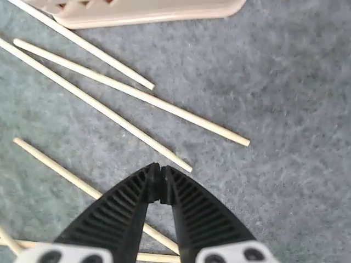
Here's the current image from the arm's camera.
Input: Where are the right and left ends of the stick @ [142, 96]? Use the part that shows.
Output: [249, 143] and [13, 40]
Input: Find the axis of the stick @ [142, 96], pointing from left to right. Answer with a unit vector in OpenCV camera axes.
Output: (0.91, 0.40, -0.12)
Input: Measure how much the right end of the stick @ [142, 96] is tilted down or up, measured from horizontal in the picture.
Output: Down by 23 degrees
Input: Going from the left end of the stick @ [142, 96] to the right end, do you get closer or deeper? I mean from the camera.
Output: Closer
